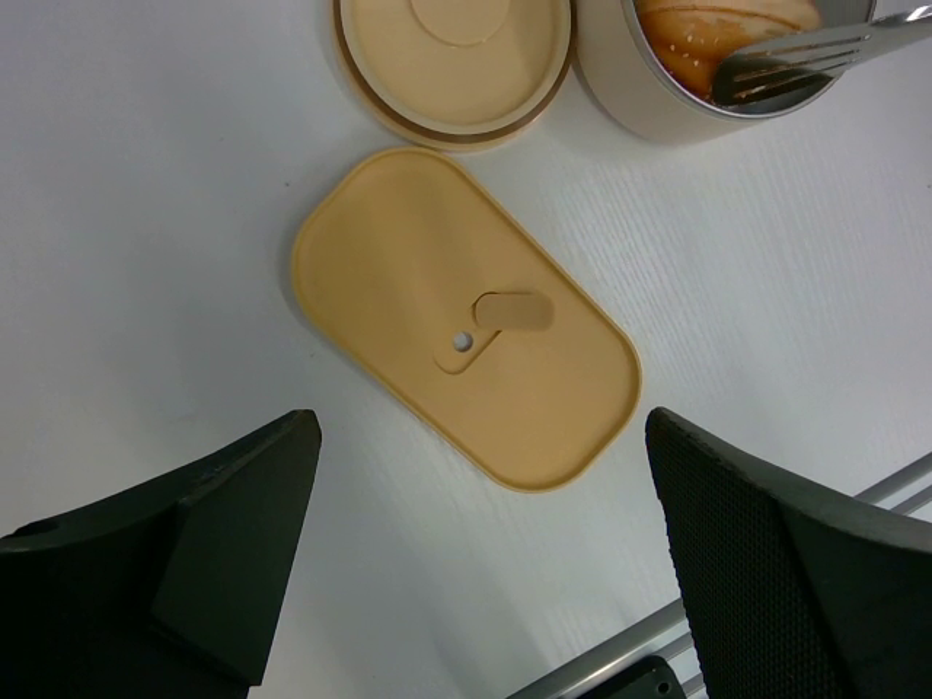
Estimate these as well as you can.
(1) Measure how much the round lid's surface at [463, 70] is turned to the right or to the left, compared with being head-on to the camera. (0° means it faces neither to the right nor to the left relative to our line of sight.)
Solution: Right by 10°.
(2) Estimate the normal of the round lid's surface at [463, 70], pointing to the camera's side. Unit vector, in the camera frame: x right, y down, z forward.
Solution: x=0.17, y=0.16, z=-0.97
